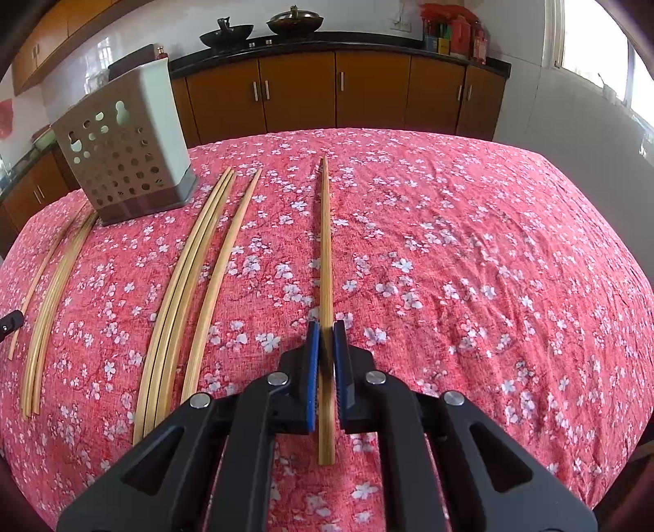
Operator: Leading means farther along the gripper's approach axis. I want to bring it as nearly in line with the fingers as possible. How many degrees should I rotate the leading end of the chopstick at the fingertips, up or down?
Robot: turn it down by 35°
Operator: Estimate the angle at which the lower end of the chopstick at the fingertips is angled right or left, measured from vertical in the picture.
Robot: 0°
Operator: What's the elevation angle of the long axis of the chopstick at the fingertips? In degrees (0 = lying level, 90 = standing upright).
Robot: 0°
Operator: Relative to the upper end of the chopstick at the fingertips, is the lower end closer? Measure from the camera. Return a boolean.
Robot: true
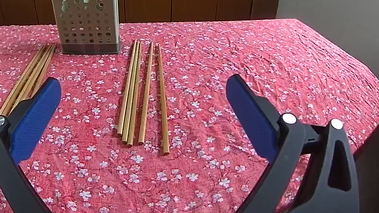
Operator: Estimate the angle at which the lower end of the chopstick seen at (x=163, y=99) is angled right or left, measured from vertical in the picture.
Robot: right by 4°
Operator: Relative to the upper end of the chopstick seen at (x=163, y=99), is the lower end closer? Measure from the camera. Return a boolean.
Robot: true
